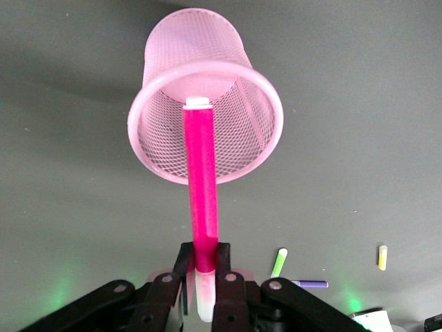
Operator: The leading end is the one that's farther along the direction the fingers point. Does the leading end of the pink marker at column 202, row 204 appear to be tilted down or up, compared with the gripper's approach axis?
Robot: down
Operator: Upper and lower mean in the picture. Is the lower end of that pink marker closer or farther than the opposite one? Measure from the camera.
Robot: farther
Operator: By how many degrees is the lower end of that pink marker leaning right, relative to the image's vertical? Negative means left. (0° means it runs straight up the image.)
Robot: 2
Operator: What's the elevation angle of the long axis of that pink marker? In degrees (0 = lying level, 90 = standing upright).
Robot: 25 degrees
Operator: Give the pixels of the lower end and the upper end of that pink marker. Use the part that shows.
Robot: column 207, row 321 and column 198, row 97
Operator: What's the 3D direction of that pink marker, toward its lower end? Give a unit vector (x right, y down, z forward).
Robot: (0.01, 0.94, 0.35)
